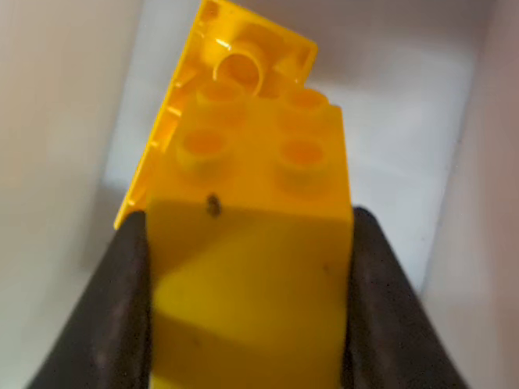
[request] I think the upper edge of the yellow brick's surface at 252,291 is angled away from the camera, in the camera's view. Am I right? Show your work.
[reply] Normal (right, down, forward): (-0.06, 0.39, -0.92)
Result: Nope
